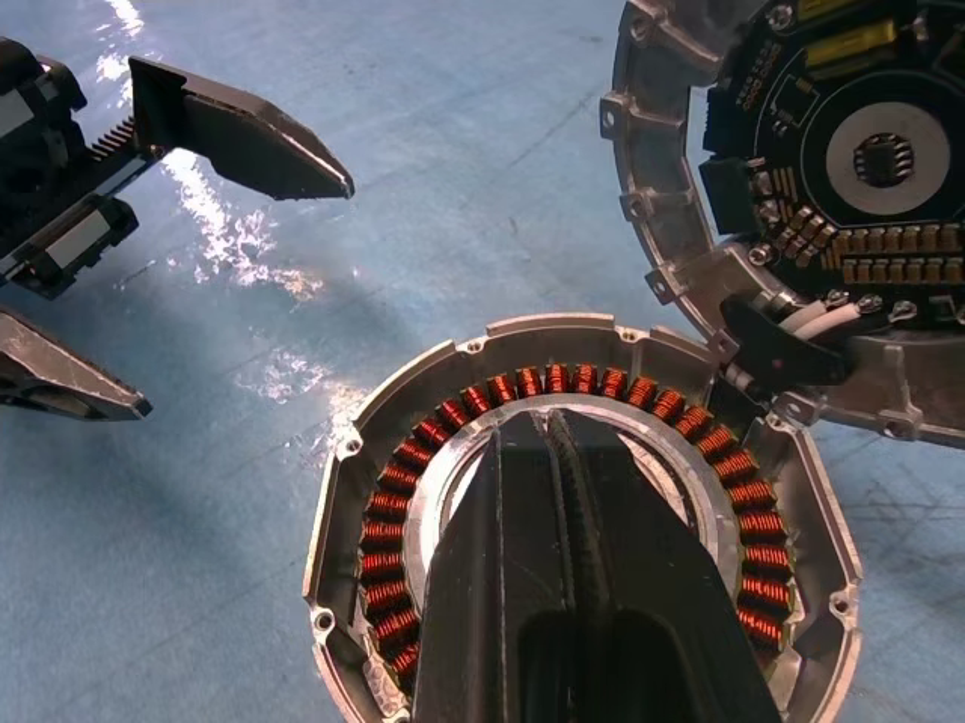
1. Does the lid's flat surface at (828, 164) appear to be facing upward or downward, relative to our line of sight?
Downward.
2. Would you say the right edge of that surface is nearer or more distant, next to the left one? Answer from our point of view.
Nearer.
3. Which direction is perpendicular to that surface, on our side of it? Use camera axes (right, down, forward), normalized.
[-0.76, 0.48, -0.44]
